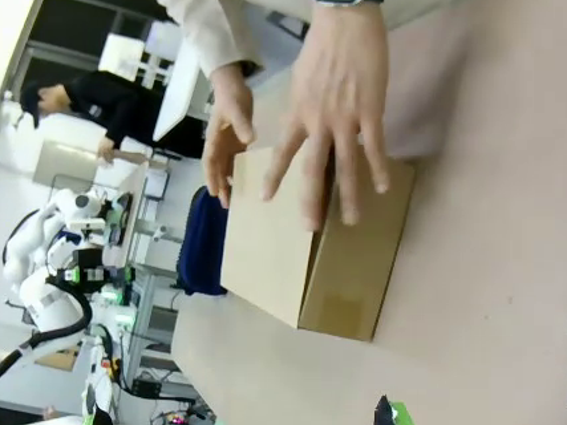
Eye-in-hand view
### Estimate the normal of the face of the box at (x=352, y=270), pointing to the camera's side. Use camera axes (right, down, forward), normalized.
[0.38, 0.06, -0.92]

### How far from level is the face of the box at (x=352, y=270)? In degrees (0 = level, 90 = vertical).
88°

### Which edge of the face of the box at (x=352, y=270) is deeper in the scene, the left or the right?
the right edge

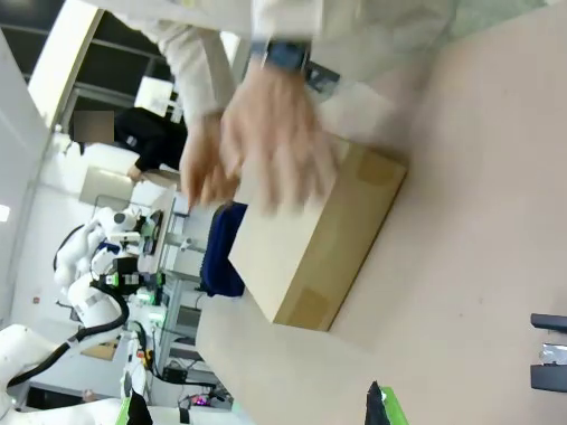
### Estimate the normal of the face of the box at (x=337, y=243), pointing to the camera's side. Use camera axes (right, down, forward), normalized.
[0.35, 0.34, -0.87]

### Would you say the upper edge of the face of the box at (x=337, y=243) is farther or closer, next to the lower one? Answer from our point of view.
closer

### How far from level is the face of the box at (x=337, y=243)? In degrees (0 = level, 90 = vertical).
87°

